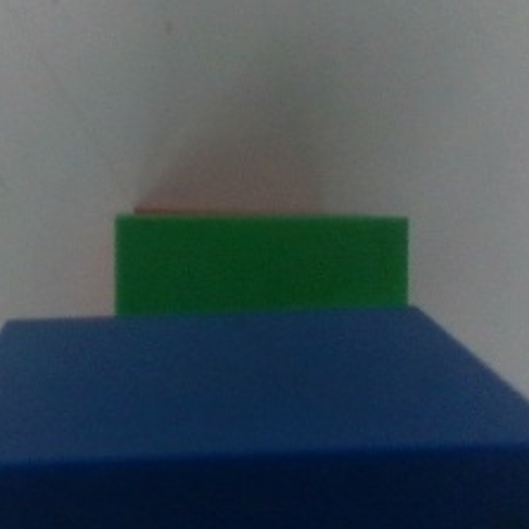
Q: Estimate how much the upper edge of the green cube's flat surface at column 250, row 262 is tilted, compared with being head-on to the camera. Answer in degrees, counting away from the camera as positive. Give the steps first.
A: Normal (right, down, forward): [0.05, 0.11, -0.99]
Result: -6
